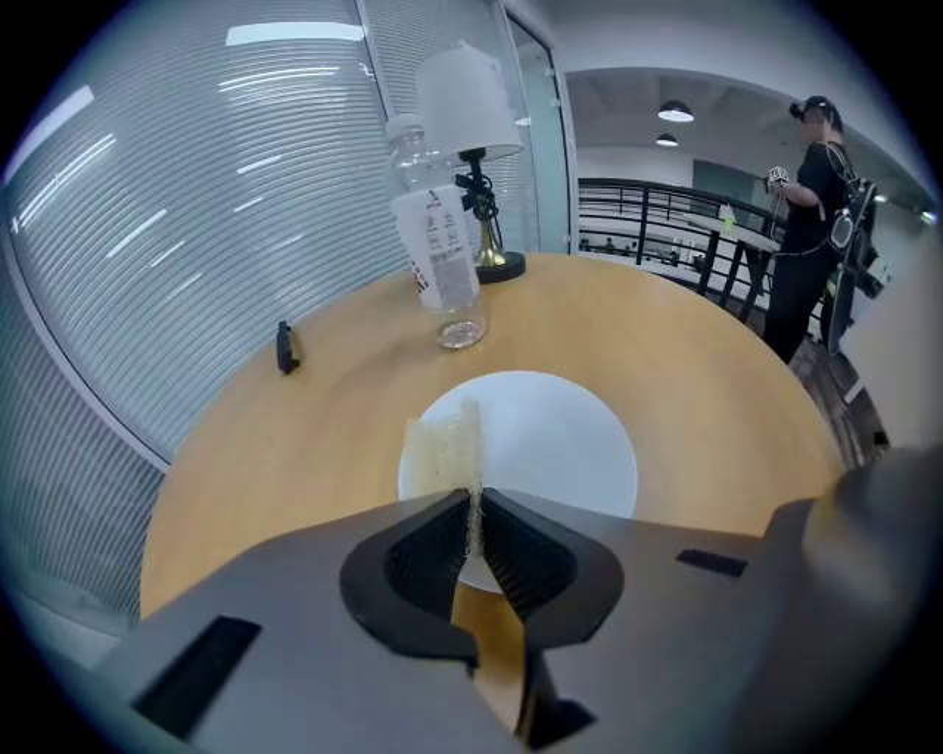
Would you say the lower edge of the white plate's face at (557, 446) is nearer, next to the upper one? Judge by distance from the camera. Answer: Yes.
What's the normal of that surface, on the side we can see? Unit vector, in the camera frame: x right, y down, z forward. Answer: (-0.20, -0.68, -0.71)
